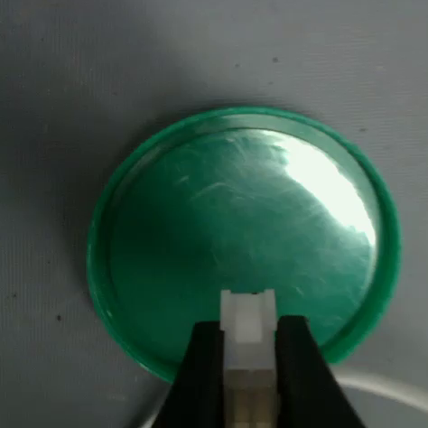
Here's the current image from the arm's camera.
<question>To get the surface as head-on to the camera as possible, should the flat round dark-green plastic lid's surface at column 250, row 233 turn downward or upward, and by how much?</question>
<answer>Turn it upward by 21 degrees.</answer>
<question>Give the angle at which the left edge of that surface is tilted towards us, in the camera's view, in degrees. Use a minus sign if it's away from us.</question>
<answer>5</answer>
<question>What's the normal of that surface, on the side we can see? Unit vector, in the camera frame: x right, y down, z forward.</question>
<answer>(0.02, 0.33, -0.95)</answer>
